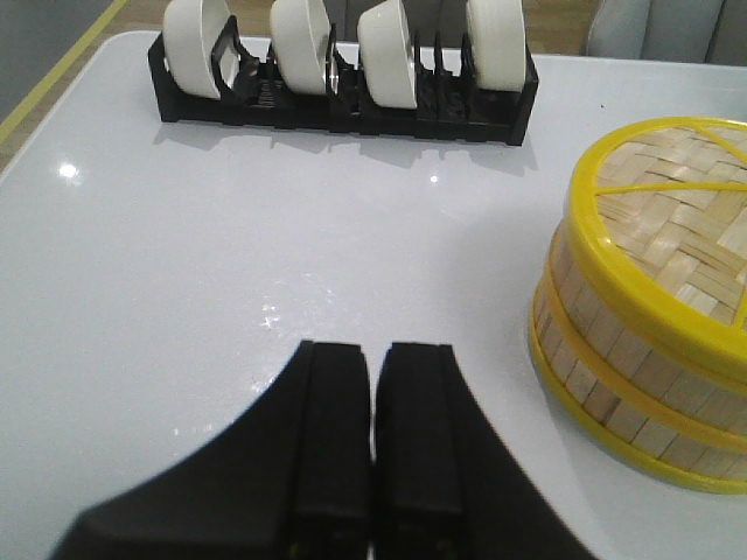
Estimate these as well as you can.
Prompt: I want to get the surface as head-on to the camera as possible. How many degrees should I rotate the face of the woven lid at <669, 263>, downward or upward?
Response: Turn it downward by 35°.

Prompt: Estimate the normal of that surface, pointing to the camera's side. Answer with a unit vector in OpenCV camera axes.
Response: [-0.23, -0.54, -0.81]

